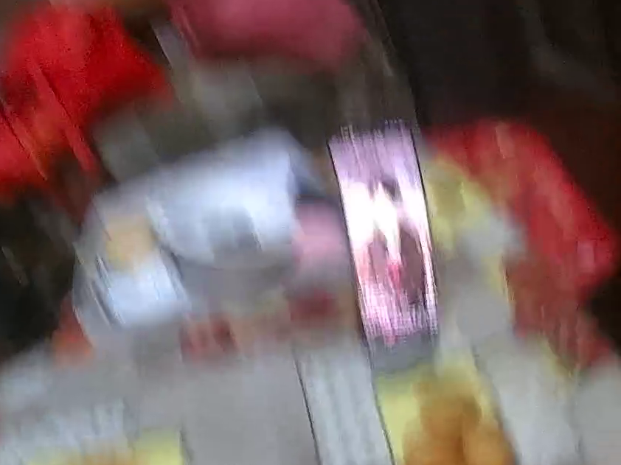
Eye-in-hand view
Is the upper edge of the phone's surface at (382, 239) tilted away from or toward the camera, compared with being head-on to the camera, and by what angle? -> 7 deg toward
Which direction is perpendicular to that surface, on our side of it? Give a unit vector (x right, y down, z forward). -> [-0.07, 0.11, -0.99]
